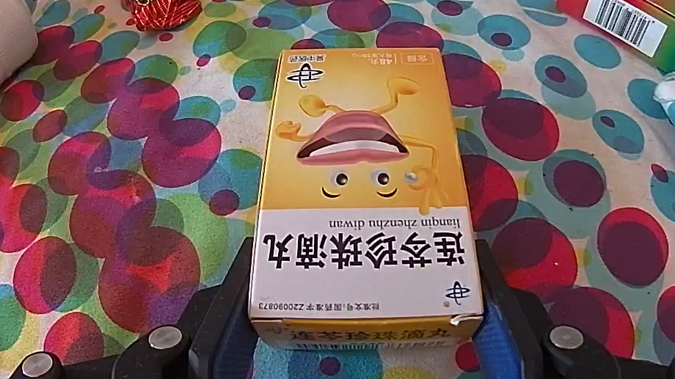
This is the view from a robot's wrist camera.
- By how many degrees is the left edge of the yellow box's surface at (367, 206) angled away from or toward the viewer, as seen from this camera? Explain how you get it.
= Normal (right, down, forward): (-0.06, -0.52, -0.85)
Result: 1 degree away from the viewer.
